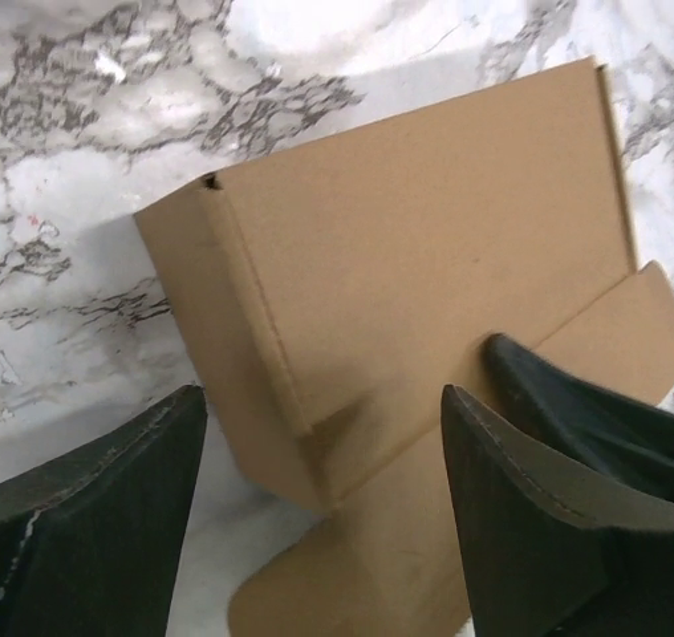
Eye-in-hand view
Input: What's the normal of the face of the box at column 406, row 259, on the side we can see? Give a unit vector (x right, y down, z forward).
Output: (0.58, 0.00, -0.81)
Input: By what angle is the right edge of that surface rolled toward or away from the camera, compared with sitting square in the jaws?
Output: away by 36 deg
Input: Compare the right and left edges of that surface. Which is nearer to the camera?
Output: left
